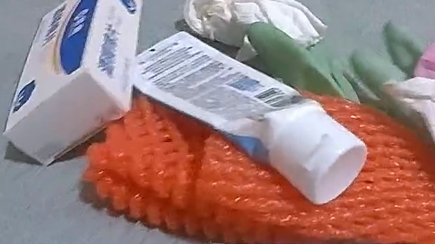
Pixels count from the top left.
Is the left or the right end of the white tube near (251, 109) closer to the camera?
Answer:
the right end
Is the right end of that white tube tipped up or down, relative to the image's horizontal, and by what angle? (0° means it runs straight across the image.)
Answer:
down by 32 deg
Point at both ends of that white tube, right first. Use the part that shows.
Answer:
(356, 177) and (145, 46)
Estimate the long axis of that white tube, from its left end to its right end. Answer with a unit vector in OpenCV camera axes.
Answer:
(0.51, 0.37, -0.78)
